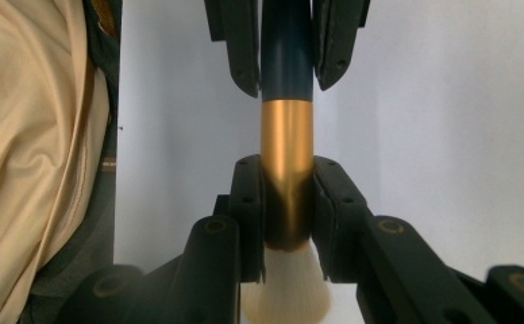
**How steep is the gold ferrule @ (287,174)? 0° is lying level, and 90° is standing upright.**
0°

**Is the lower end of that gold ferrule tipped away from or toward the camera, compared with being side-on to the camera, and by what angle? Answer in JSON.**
{"direction": "away", "degrees": 3}

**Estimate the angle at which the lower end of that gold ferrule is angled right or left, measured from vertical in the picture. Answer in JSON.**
{"direction": "right", "degrees": 1}

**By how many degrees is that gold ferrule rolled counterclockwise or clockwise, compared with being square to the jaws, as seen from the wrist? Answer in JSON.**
{"direction": "counterclockwise", "degrees": 1}

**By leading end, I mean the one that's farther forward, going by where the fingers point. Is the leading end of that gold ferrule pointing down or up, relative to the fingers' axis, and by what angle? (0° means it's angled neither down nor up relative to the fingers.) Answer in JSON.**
{"direction": "up", "degrees": 72}

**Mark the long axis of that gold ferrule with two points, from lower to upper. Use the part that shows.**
(288,250) and (286,100)

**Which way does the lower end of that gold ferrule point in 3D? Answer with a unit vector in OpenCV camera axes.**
x=0.02, y=1.00, z=0.00

